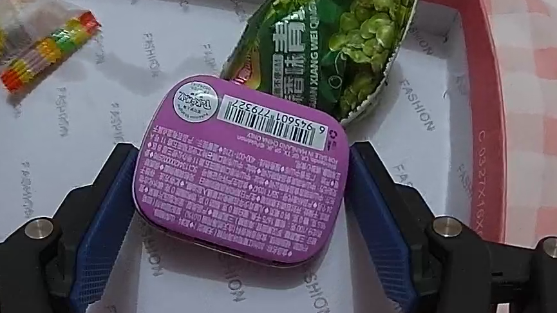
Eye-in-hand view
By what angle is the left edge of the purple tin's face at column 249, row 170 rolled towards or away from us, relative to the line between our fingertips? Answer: 5 degrees towards.
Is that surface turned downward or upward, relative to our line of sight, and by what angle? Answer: 6 degrees up.
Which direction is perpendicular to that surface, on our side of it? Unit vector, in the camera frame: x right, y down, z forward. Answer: [0.17, -0.13, -0.98]
